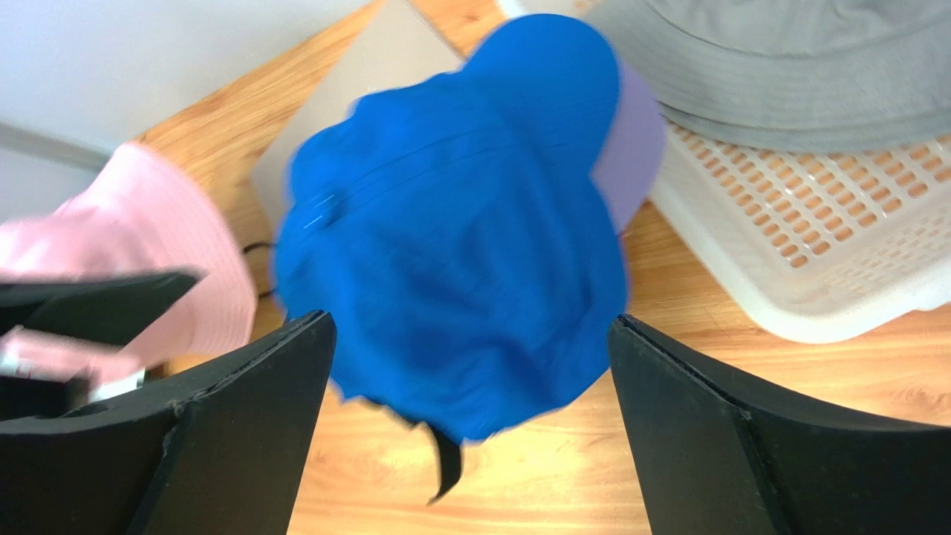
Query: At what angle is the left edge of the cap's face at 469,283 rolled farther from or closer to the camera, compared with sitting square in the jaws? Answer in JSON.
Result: {"direction": "closer", "degrees": 2}
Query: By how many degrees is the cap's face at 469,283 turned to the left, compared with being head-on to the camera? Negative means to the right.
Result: -1
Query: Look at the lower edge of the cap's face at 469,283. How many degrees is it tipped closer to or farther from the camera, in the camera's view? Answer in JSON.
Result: {"direction": "farther", "degrees": 5}
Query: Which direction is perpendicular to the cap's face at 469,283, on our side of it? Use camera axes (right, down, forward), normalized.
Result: x=0.03, y=0.05, z=-1.00
